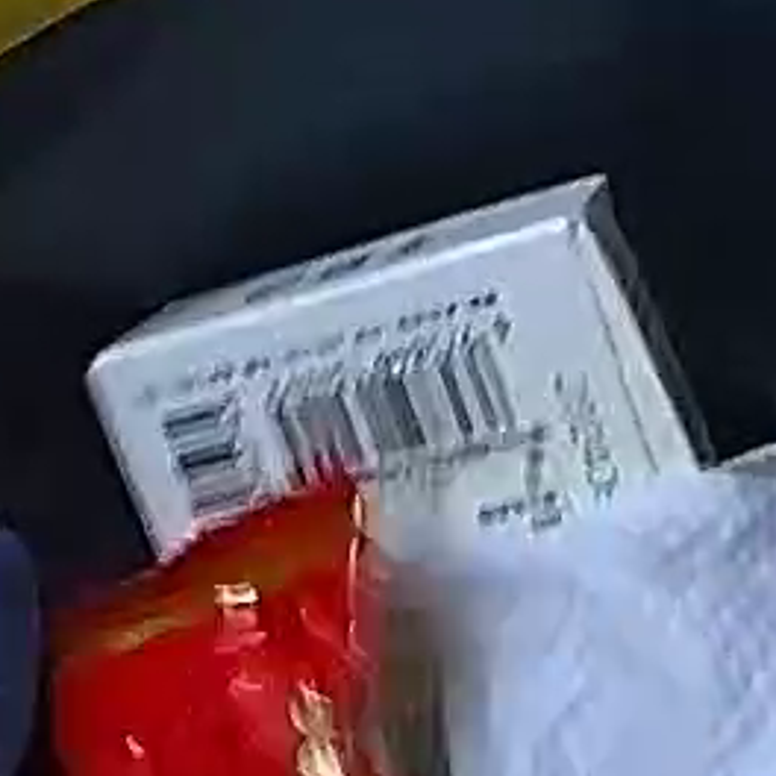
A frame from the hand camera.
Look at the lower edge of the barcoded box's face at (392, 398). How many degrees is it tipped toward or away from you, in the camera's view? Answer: Away from me by 14 deg.
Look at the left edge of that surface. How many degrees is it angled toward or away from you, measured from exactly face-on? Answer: Away from me by 13 deg.
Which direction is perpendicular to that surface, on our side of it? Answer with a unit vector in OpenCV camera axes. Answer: (-0.22, 0.24, -0.95)
